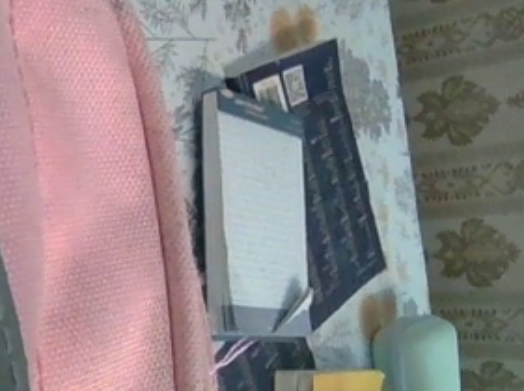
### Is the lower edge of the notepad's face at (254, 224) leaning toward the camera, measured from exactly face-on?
Yes

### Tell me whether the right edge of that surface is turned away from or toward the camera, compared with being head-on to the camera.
Away

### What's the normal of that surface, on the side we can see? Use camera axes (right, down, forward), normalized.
(0.84, -0.14, -0.53)

